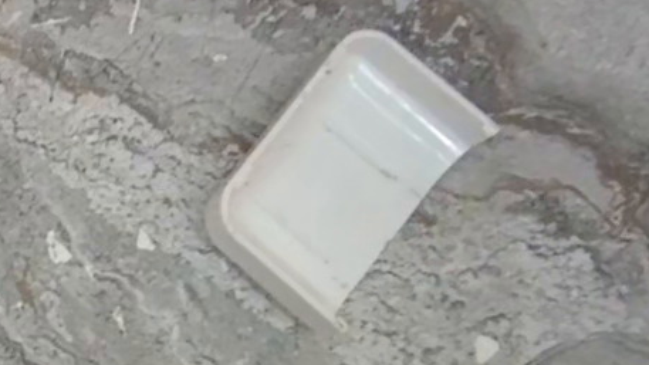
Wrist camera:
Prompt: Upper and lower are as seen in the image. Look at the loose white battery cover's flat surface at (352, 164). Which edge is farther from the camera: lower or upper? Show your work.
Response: Normal (right, down, forward): [0.49, -0.12, -0.87]
Result: Upper

